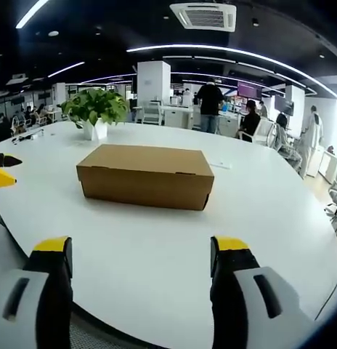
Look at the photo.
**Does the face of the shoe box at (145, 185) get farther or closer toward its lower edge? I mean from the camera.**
Farther.

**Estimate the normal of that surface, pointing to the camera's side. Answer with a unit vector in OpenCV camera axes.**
(-0.03, 0.50, -0.87)

